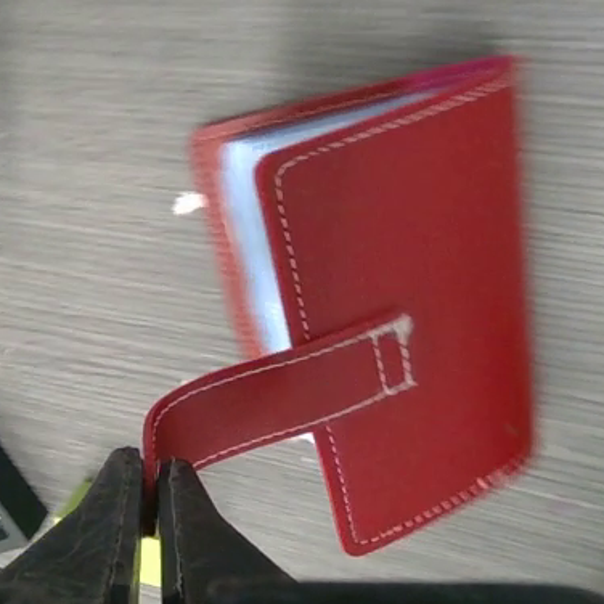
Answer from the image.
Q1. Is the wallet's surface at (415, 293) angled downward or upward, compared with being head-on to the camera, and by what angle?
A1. 12° down

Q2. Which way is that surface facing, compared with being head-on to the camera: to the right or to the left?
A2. right

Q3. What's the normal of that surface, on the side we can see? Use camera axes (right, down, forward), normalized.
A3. x=0.54, y=0.16, z=-0.83

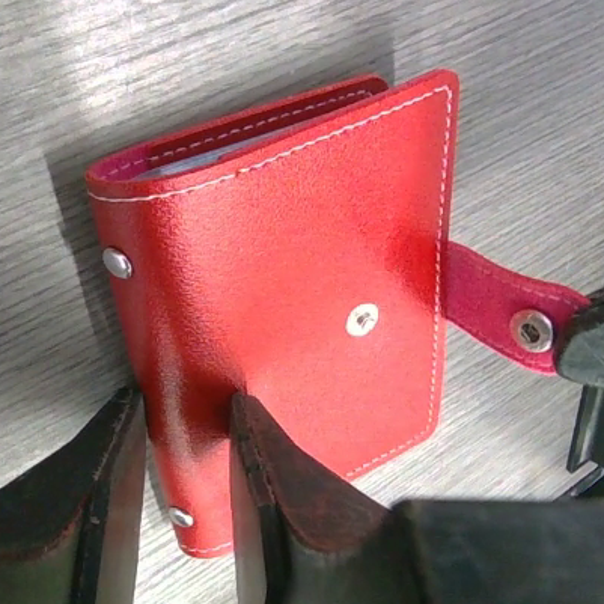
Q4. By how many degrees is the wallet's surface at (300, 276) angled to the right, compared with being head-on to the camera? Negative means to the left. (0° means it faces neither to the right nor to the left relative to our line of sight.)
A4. 40

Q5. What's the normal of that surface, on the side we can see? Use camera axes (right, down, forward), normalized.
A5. x=0.59, y=0.42, z=-0.69

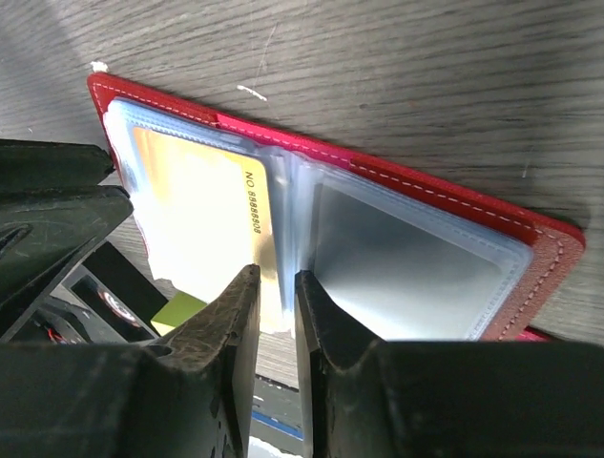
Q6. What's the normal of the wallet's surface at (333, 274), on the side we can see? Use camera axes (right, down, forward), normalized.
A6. x=-0.45, y=0.60, z=-0.67

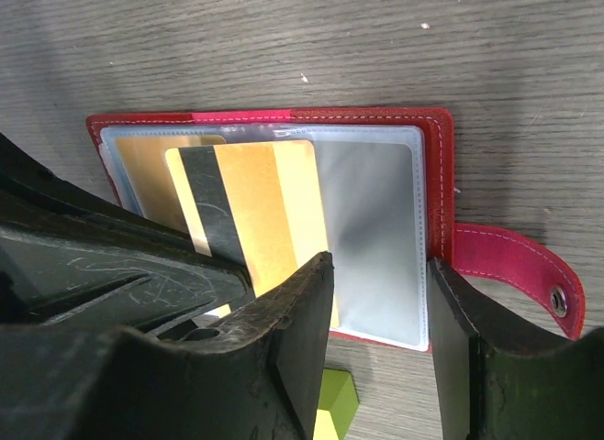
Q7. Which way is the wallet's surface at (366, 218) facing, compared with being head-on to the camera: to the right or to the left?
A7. left

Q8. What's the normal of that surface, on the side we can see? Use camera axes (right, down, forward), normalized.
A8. x=-0.51, y=0.42, z=-0.75

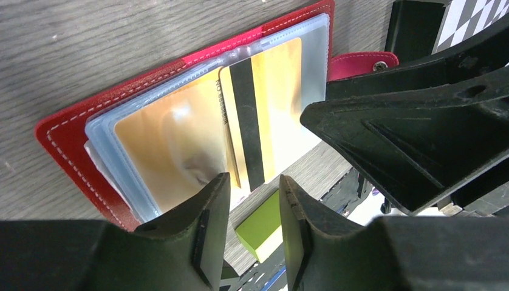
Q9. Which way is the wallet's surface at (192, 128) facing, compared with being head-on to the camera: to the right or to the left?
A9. right

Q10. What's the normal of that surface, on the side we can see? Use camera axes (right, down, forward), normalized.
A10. x=0.67, y=0.39, z=-0.63

